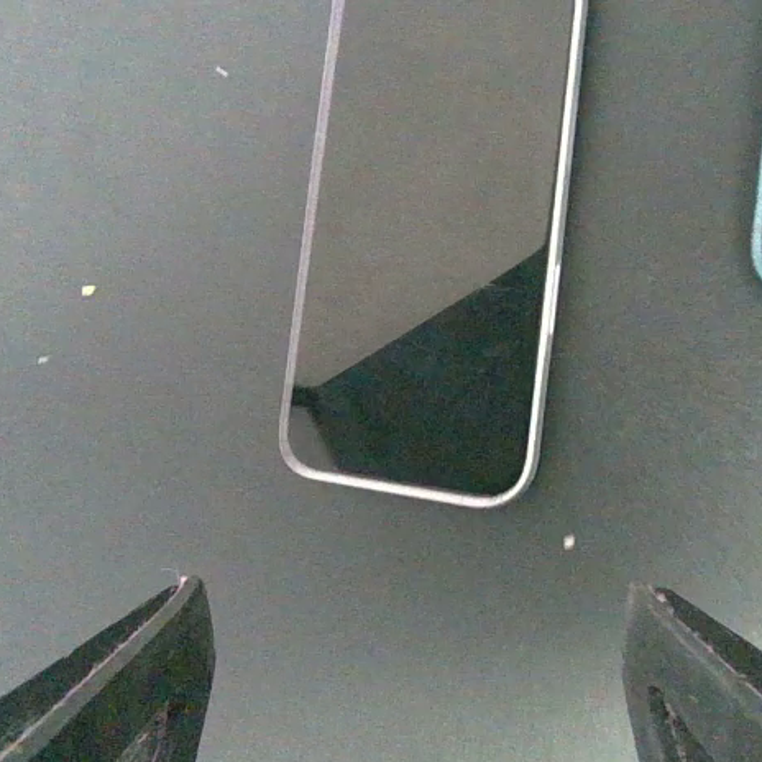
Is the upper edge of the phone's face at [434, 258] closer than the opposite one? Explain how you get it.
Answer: Normal (right, down, forward): x=-0.45, y=-0.13, z=-0.88
Result: no
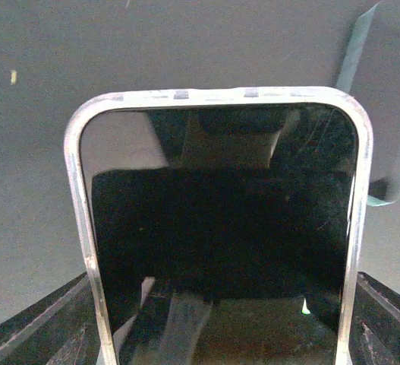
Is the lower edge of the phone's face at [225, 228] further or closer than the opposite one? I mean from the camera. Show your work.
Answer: Normal (right, down, forward): x=-0.08, y=0.19, z=-0.98
Result: further
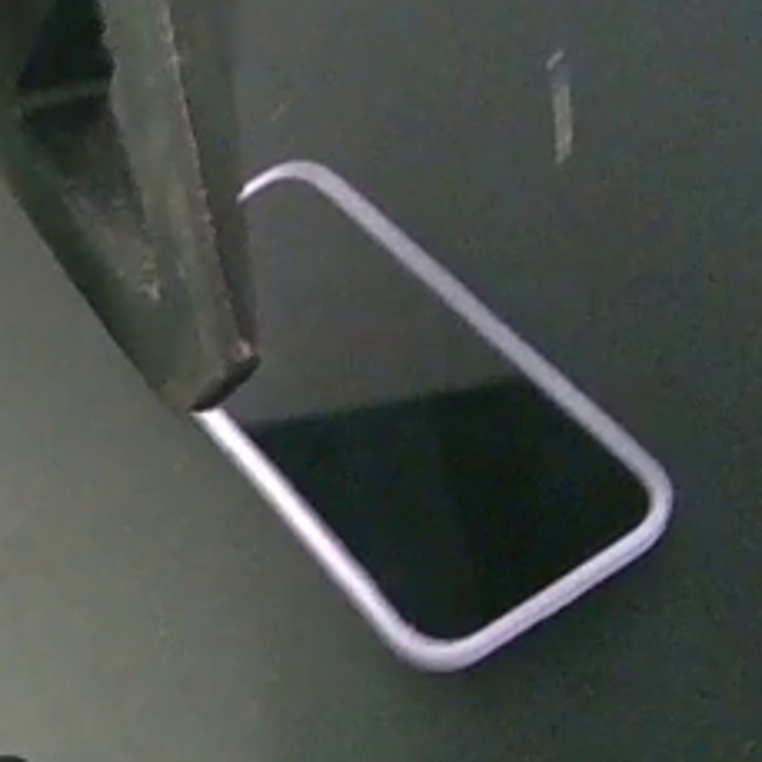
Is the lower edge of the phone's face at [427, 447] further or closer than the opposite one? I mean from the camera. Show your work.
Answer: Normal (right, down, forward): x=-0.04, y=-0.53, z=-0.85
Result: closer
